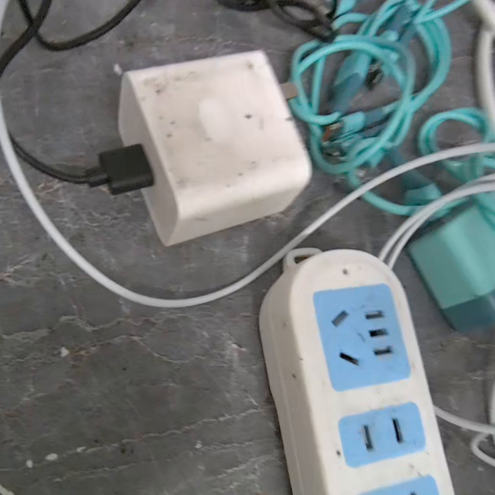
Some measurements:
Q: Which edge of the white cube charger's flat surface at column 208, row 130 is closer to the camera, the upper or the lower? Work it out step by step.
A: Normal (right, down, forward): x=0.37, y=-0.39, z=-0.85
Result: Lower
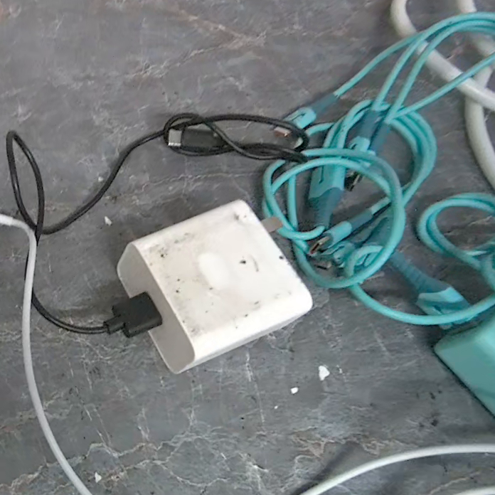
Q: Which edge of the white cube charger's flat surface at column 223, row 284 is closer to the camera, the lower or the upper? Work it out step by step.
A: Normal (right, down, forward): x=0.41, y=-0.46, z=-0.79
Result: Lower
